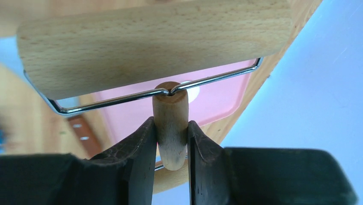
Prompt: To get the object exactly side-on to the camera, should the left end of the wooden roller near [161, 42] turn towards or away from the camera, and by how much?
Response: Turn it 10° away from the camera.

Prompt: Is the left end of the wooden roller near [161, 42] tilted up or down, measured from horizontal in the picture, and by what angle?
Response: 8° down.

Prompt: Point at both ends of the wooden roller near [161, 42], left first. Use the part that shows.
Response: [22, 62] and [291, 24]

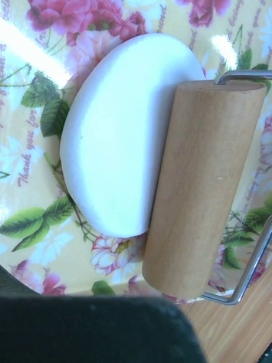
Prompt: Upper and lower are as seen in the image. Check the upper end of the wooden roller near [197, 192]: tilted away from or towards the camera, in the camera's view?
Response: Towards.

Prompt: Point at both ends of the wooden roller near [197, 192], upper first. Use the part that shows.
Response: [227, 81] and [169, 295]

